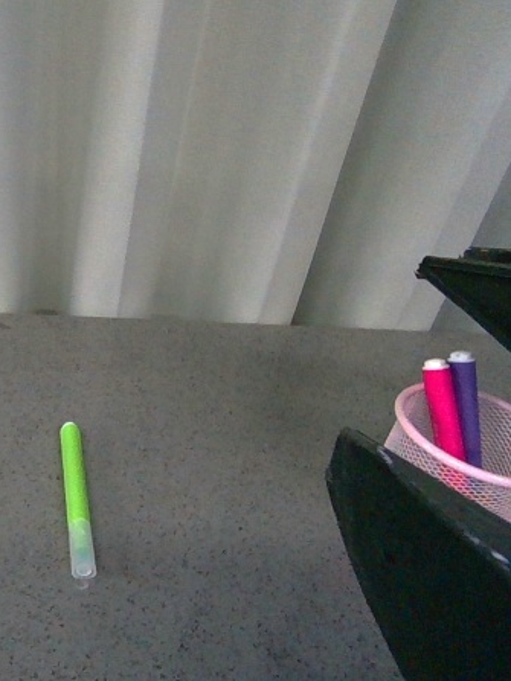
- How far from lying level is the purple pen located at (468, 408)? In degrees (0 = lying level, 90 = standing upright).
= 61°
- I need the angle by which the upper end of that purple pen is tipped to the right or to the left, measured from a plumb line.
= Left by 27°
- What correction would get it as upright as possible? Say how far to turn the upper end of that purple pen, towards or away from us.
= Turn it towards us by 10°
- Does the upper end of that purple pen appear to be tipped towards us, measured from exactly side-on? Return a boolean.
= True
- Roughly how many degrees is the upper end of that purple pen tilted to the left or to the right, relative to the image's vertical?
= Left by 7°
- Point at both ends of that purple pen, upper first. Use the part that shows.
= (461, 351) and (474, 466)
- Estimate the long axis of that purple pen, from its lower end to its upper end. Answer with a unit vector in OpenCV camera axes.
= x=-0.13, y=-0.98, z=-0.17
